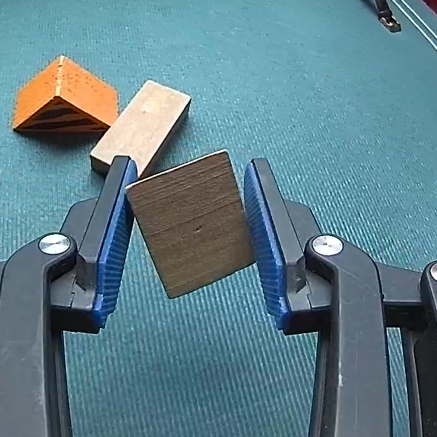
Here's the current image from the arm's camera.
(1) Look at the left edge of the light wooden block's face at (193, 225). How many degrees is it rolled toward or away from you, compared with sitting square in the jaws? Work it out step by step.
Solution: Normal (right, down, forward): (0.28, 0.30, -0.91)
Line between the fingertips: (1.00, -0.01, 0.09)
Result: Toward me by 11°
